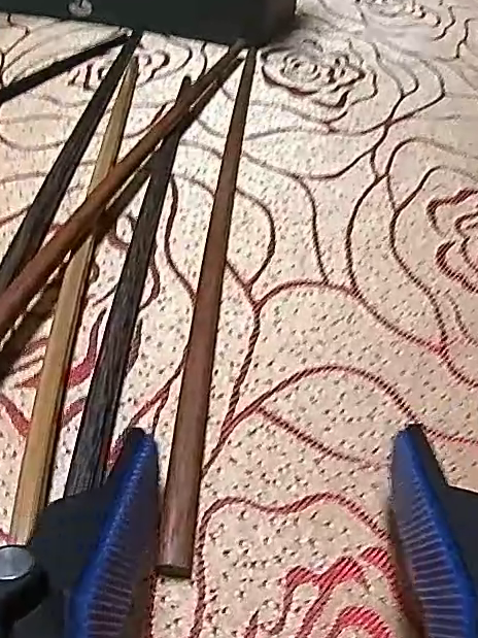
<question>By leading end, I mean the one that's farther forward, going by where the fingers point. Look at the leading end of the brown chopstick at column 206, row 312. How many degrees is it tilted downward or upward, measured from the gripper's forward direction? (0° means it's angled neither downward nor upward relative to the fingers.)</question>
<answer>Upward by 28°</answer>
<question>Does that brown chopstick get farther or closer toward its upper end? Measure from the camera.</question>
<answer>Farther</answer>
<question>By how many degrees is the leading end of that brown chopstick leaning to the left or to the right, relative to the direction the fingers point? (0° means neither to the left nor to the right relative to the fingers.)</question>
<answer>To the right by 2°</answer>
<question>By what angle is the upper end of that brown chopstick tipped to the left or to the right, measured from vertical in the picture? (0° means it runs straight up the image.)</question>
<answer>To the right by 9°</answer>
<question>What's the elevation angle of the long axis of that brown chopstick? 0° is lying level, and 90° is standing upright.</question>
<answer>1°</answer>
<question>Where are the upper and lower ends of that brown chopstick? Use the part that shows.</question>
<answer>column 250, row 48 and column 170, row 576</answer>
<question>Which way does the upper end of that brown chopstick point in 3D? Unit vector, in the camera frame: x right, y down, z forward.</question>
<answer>x=0.07, y=-0.71, z=0.70</answer>
